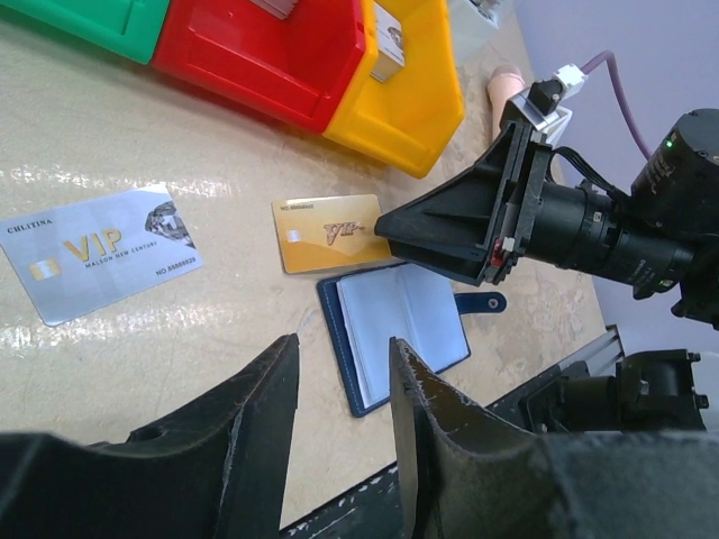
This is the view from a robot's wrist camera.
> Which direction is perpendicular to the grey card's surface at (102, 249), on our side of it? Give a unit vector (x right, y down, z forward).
[0.68, -0.24, -0.69]
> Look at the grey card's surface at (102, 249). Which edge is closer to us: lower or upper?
the lower edge
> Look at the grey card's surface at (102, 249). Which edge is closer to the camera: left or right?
the left edge
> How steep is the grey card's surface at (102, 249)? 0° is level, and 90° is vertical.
0°
